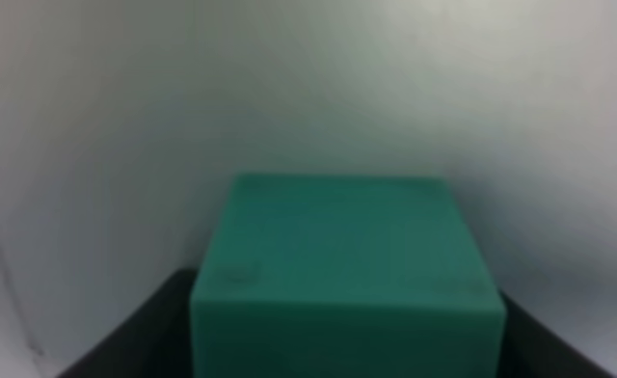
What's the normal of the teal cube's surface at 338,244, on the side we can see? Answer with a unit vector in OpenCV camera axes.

[0.02, -0.84, -0.55]

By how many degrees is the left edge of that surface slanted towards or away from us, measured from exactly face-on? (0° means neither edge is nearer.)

5° towards us

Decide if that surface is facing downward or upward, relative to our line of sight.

Upward

